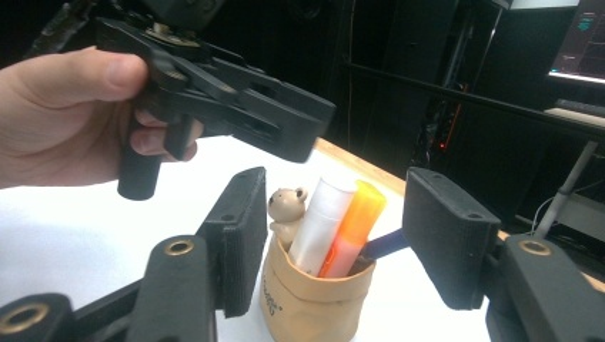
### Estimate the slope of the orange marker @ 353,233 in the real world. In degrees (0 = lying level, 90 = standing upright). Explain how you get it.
Ends: upper 376,186; lower 329,282
Axis, lower to upper (right, down, forward): x=0.36, y=-0.89, z=-0.28
Up: x=0.14, y=-0.89, z=-0.42
Result: 75°.

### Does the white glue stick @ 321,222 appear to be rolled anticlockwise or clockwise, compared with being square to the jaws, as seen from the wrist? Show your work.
Ends: lower 300,270; upper 340,175
Axis, upper to lower (right, down, forward): x=-0.33, y=0.89, z=0.30
Fingers: x=0.00, y=-0.31, z=0.95
Result: Clockwise.

